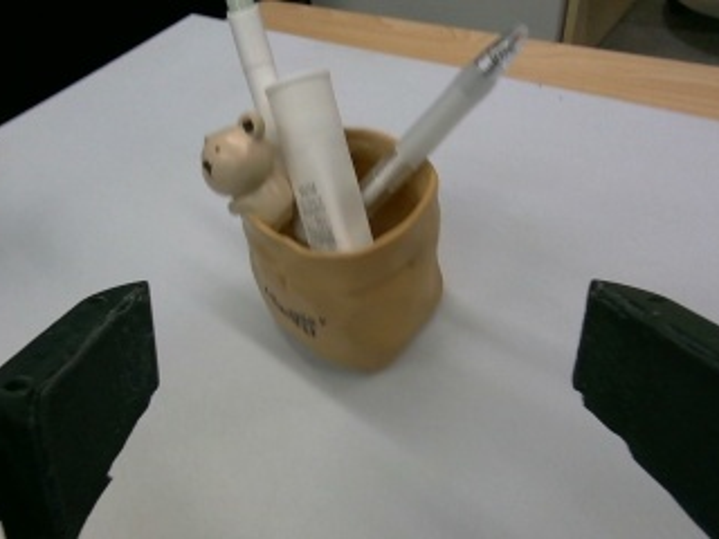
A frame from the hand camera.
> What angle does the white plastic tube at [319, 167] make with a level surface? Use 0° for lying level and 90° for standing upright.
49 deg
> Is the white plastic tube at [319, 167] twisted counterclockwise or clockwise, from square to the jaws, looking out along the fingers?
counterclockwise
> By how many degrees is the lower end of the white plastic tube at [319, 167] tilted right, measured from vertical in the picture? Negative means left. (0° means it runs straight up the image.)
15
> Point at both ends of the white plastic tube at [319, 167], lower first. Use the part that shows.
[342, 253] and [295, 74]
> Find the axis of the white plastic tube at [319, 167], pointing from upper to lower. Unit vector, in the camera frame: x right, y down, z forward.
(0.25, 0.96, 0.14)
